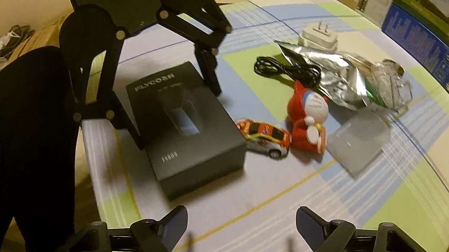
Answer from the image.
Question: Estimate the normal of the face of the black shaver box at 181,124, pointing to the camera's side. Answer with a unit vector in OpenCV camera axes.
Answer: x=0.00, y=-0.60, z=-0.80

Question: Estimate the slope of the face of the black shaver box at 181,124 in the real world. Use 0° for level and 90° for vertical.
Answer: 1°

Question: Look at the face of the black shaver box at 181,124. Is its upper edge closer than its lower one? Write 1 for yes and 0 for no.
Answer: 0

